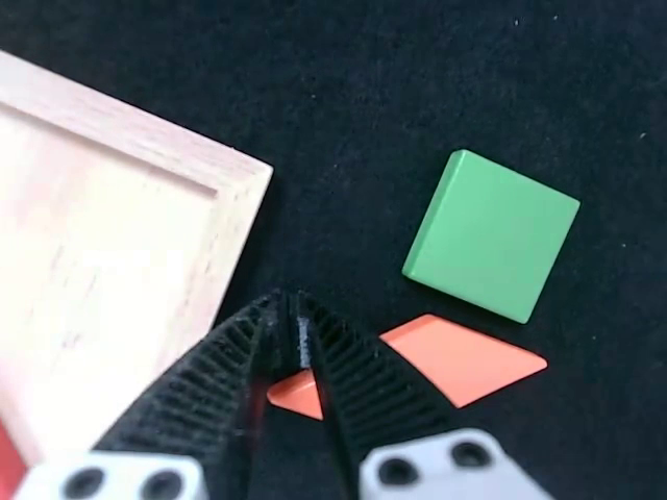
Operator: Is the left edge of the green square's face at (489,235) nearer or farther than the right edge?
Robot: Nearer.
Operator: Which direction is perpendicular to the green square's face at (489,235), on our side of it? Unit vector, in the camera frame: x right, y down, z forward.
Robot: (0.13, 0.12, -0.98)
